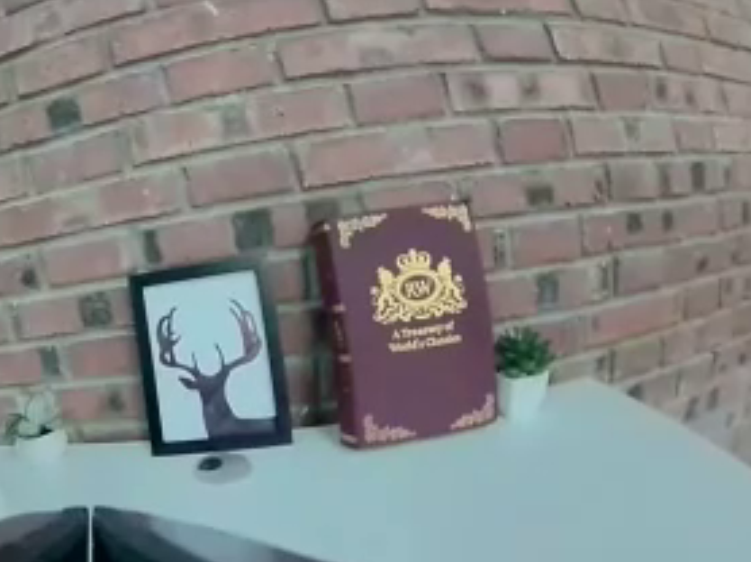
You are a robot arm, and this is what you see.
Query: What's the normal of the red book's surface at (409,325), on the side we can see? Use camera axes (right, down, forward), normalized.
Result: [0.36, -0.10, -0.93]
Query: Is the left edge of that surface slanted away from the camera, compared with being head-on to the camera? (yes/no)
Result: no
